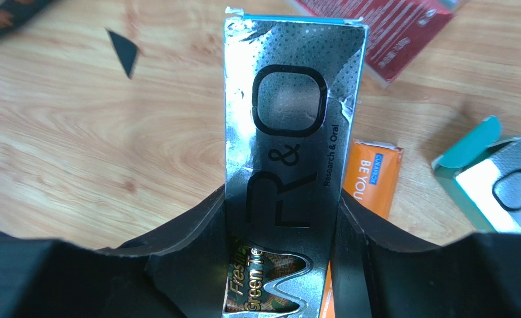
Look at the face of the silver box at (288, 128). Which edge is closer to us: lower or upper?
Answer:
upper
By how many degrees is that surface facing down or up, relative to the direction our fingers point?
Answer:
up by 31°
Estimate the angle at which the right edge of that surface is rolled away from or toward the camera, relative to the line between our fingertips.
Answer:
toward by 5°
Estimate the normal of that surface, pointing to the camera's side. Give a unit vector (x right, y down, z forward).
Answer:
(-0.16, 0.33, -0.93)
